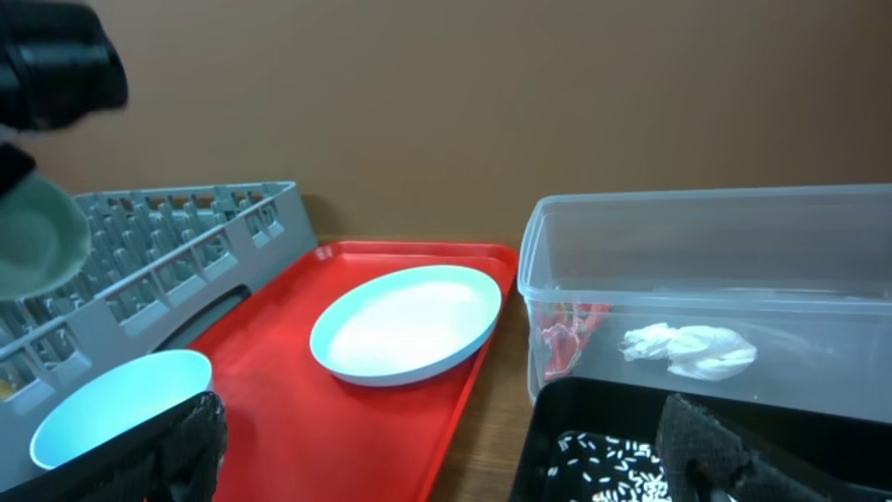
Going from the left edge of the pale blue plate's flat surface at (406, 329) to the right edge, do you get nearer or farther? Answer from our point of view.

nearer

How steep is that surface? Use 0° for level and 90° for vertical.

1°

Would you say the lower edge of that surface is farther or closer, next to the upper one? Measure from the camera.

closer

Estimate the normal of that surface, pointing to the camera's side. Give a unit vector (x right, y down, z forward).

(-0.15, -0.88, -0.44)

